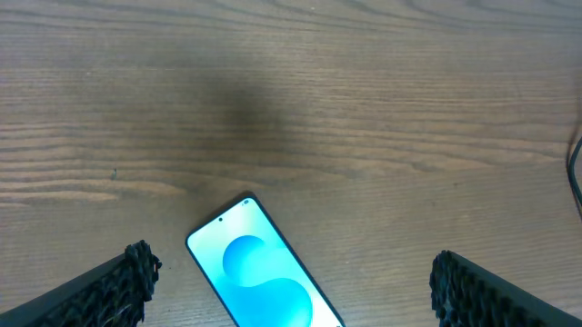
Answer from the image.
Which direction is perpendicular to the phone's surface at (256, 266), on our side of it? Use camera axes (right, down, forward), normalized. (0.13, -0.27, -0.95)
